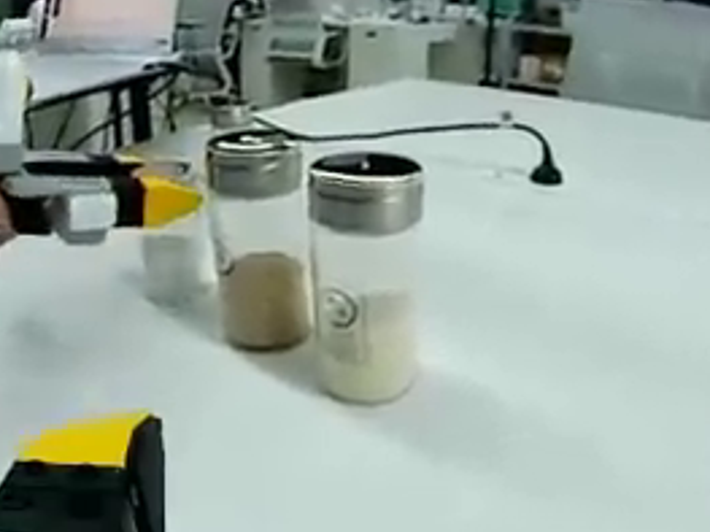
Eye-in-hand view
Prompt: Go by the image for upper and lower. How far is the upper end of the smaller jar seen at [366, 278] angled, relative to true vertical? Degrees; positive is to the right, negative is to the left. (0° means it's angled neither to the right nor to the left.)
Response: 0

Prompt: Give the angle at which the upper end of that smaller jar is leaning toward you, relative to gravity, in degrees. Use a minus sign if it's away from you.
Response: -2

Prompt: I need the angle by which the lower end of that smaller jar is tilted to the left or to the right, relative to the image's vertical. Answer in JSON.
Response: {"direction": "none", "degrees": 0}

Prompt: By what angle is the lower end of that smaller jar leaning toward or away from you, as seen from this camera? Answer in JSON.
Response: {"direction": "away", "degrees": 28}

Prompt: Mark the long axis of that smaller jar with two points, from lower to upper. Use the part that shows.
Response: [369, 403] and [367, 152]

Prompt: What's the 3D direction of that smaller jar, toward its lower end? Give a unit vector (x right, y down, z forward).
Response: x=0.01, y=0.90, z=0.43

